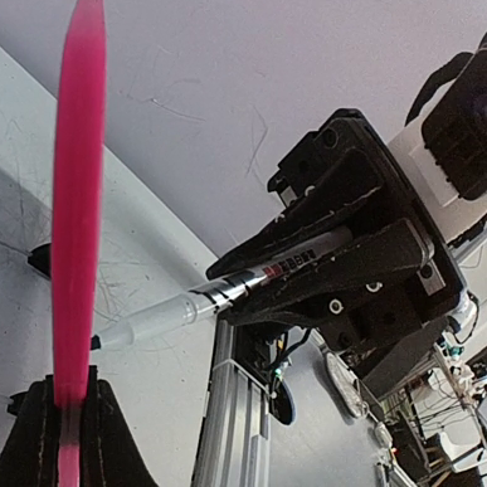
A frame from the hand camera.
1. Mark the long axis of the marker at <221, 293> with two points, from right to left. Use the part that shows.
<348, 229> and <89, 345>
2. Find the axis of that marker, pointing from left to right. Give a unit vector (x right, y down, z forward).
[0.69, -0.26, 0.68]
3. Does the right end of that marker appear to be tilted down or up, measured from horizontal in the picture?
Up
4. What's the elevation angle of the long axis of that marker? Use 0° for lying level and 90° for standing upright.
29 degrees
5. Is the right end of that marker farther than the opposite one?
Yes
